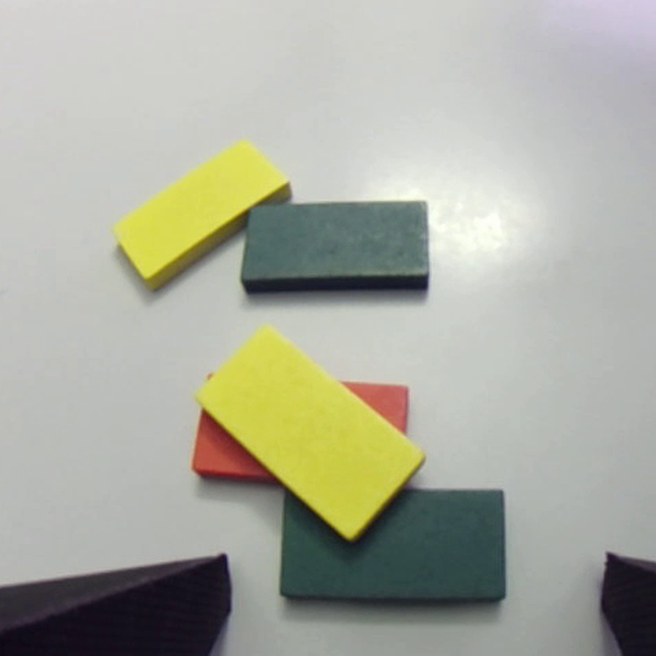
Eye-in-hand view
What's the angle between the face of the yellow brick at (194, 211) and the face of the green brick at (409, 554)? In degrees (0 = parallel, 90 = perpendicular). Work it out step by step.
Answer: Normal (right, down, forward): x=-0.08, y=-0.43, z=-0.90
Other normal: x=-0.09, y=-0.45, z=-0.89
Result: 1°
